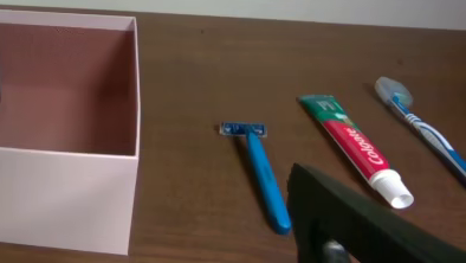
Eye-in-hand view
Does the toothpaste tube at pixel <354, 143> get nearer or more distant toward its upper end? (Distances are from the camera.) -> more distant
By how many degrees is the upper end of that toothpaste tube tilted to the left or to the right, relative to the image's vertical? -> left by 39°
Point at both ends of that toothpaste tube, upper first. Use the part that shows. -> <312, 90> and <406, 206>
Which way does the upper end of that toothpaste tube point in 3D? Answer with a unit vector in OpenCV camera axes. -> x=-0.21, y=-0.60, z=0.77
